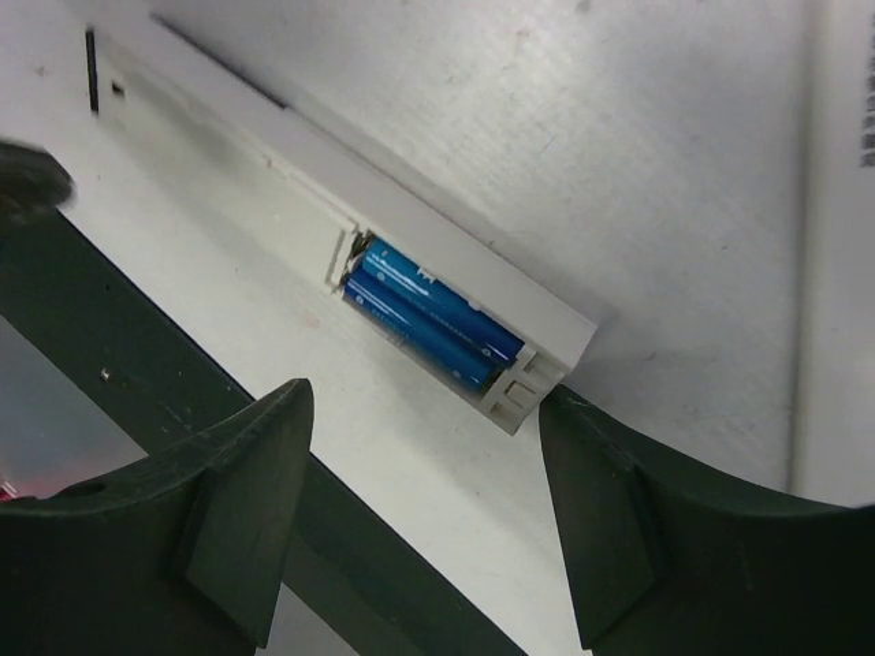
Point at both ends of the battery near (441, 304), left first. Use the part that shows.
(366, 249) and (516, 358)
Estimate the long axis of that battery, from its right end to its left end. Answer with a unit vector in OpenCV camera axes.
x=-0.80, y=-0.59, z=0.10
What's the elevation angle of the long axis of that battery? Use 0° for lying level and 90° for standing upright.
1 degree
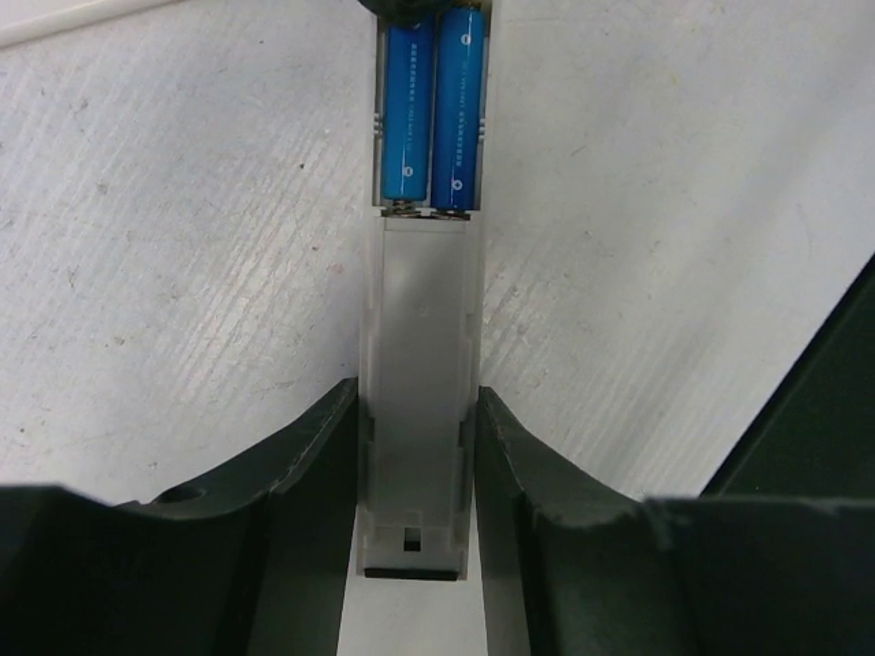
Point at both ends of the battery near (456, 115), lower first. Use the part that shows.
(452, 210) and (462, 8)
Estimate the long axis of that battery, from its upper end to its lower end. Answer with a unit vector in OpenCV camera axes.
x=-0.05, y=0.99, z=0.14
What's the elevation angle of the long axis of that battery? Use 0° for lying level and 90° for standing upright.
2 degrees
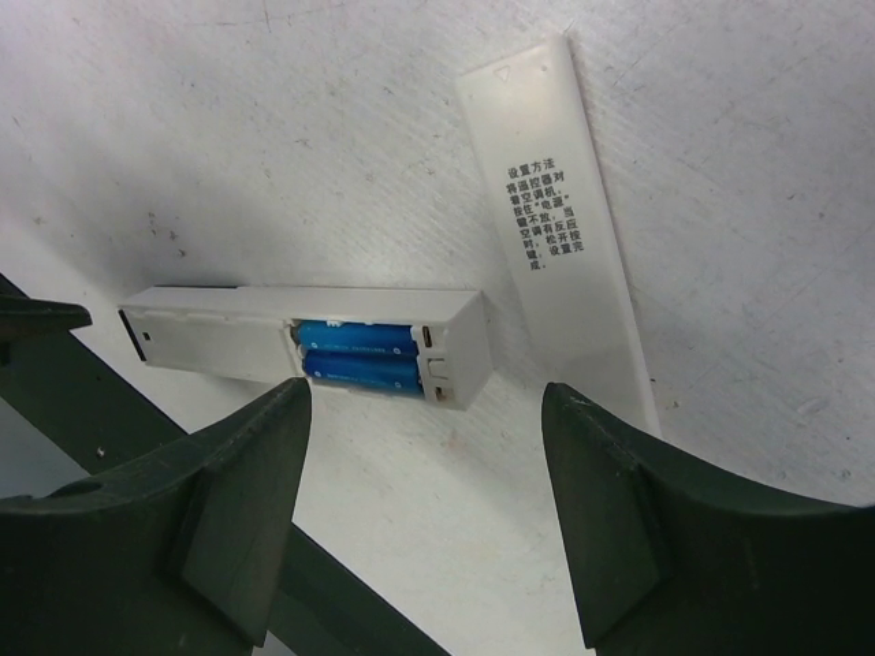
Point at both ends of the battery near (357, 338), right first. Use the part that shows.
(418, 341) and (295, 335)
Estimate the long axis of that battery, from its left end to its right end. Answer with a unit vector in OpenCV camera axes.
x=0.88, y=0.03, z=-0.47
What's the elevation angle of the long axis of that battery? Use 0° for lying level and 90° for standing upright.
2 degrees
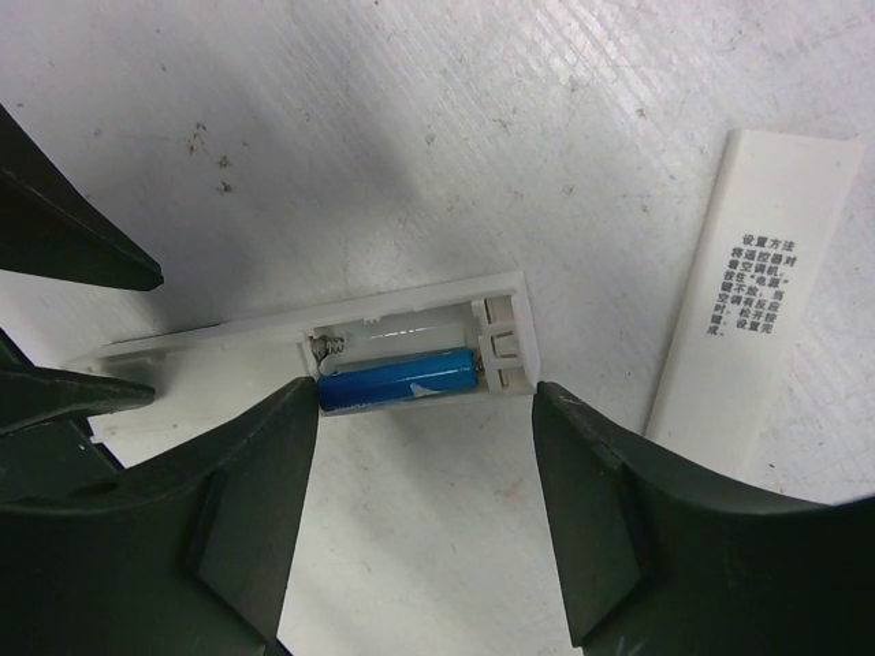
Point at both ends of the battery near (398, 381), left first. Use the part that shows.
(318, 395) and (476, 368)
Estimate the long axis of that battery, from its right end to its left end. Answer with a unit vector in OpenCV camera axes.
x=-0.98, y=0.18, z=0.13
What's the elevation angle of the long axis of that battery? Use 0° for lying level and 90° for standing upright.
8 degrees
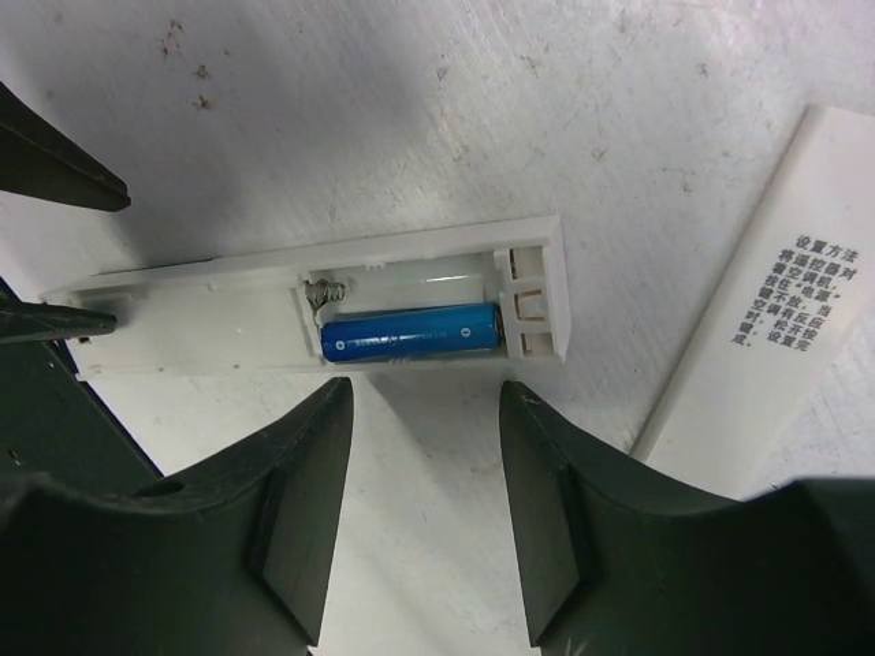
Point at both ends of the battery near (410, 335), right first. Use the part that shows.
(498, 324) and (321, 346)
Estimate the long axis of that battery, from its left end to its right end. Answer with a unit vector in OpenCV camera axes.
x=0.96, y=-0.12, z=-0.25
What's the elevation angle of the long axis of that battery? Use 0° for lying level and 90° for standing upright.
5 degrees
